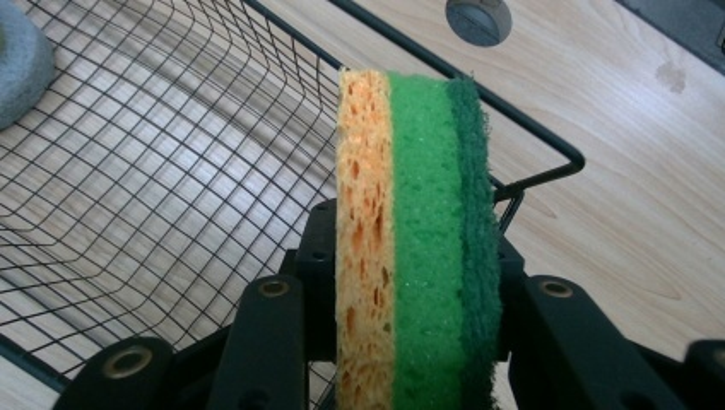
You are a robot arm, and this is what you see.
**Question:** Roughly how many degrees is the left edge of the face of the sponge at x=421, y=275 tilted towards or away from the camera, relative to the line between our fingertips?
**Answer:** Away from the camera by 1°

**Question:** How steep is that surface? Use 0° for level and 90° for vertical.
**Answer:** 10°

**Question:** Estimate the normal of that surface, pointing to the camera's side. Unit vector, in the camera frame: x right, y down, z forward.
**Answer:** [-0.01, -0.17, -0.99]

